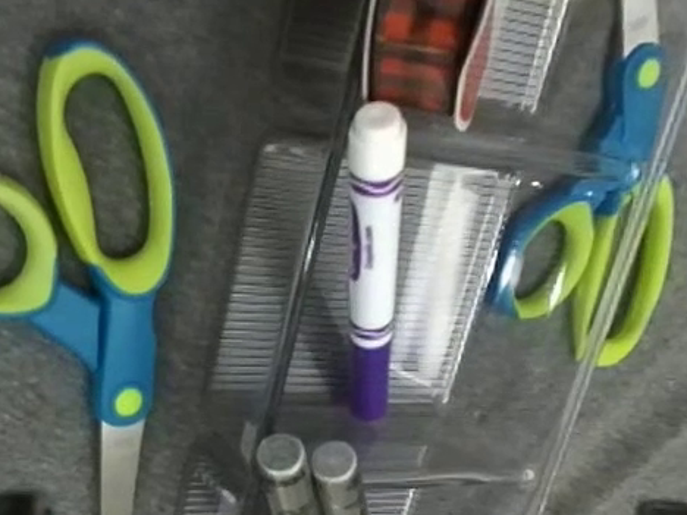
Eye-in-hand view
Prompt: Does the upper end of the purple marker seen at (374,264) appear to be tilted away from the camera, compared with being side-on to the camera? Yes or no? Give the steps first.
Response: Ends: upper (379,101); lower (369,420)
Axis, lower to upper (right, down, forward): [-0.01, -0.66, -0.75]
Result: no

